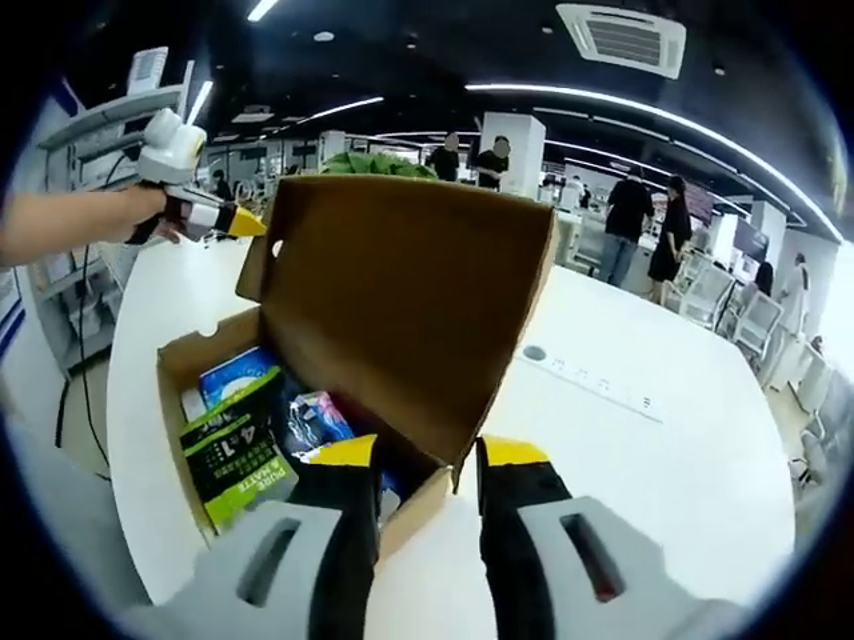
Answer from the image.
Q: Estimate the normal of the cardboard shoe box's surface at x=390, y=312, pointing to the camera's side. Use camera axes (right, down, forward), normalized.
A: x=-0.56, y=0.04, z=-0.83
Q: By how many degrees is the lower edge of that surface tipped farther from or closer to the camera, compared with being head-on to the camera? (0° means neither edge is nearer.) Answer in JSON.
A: {"direction": "farther", "degrees": 1}
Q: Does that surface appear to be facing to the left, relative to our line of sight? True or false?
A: true
